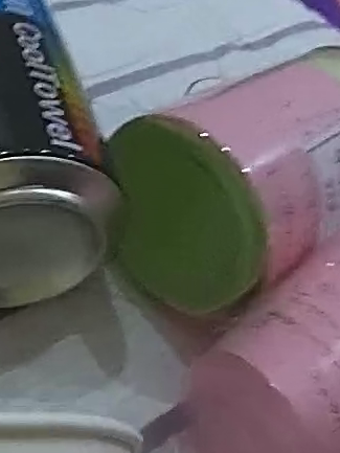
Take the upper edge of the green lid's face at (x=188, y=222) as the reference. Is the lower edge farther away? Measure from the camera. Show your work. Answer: Normal (right, down, forward): x=-0.62, y=0.33, z=-0.71
Result: yes
